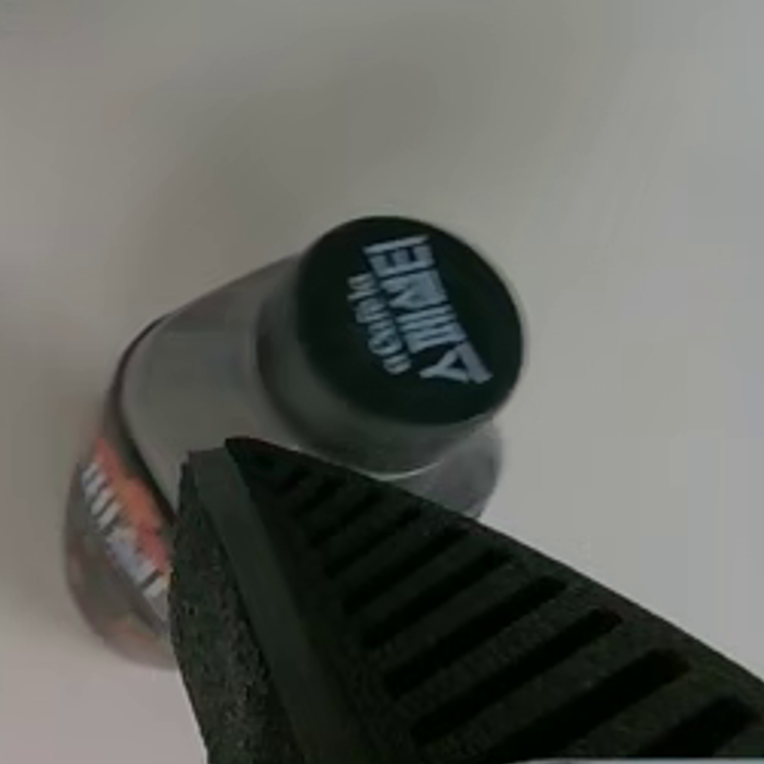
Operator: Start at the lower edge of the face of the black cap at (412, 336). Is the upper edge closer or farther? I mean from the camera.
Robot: Farther
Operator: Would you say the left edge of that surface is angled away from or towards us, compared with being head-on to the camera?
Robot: Towards
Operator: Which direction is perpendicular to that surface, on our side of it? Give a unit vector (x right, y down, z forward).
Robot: [0.36, -0.37, -0.86]
